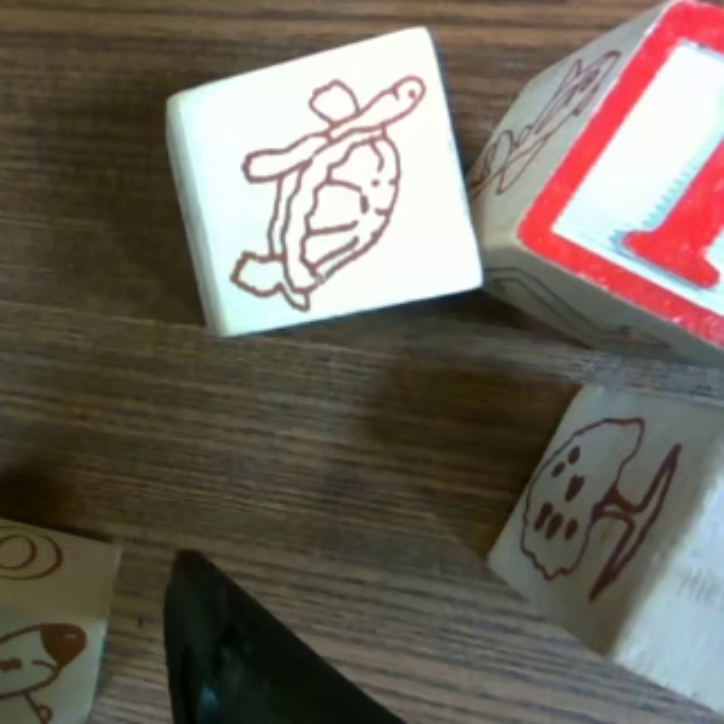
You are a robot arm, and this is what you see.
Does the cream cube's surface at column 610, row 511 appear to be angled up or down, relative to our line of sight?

Up.

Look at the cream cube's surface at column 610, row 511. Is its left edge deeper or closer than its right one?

Deeper.

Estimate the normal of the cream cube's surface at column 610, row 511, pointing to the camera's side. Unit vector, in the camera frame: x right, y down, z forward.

(-0.88, -0.39, -0.26)

